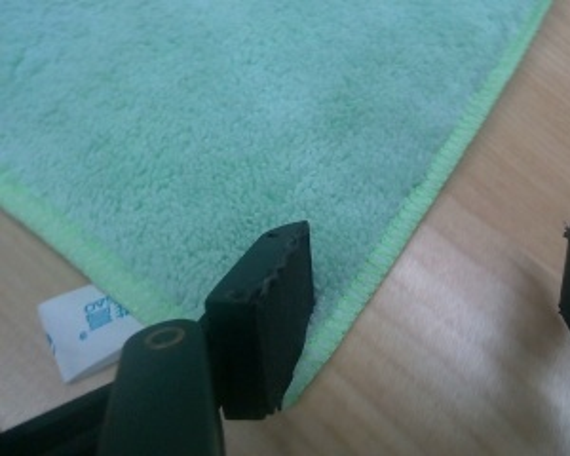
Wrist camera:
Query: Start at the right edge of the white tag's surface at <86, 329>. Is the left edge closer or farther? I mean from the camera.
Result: farther
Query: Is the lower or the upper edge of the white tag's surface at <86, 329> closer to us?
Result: lower
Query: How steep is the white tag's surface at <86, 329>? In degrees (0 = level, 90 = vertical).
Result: 1°
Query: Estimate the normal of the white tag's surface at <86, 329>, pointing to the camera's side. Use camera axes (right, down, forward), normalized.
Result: (-0.19, -0.36, -0.91)
